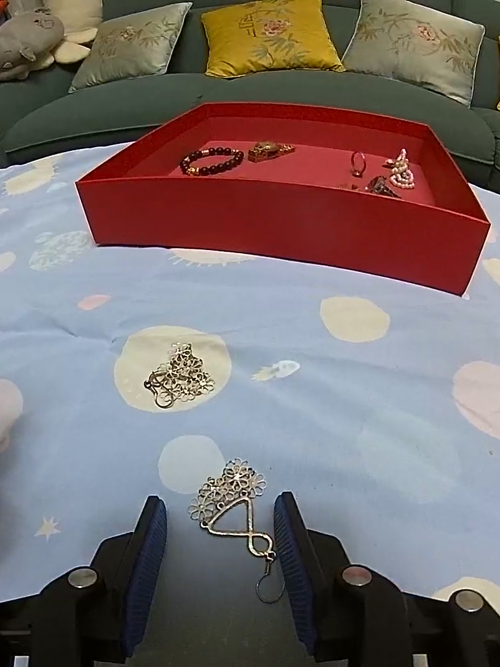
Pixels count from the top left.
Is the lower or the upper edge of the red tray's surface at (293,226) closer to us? upper
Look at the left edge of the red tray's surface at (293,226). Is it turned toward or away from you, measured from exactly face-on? away
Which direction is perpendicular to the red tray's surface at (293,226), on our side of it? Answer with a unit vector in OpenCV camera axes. [-0.26, 0.70, -0.67]
